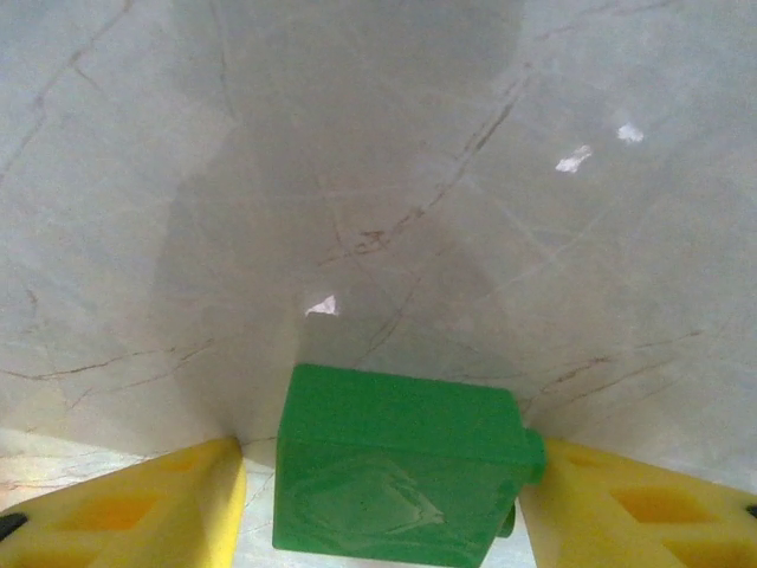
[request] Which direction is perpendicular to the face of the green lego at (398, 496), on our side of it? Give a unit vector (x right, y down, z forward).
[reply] [-0.03, 0.54, -0.84]
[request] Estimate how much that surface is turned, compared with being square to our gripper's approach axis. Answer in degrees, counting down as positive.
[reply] 6
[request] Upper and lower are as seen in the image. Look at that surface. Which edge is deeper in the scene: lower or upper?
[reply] The lower edge.
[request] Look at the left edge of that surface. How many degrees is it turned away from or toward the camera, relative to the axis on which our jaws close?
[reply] 2° away from the camera.
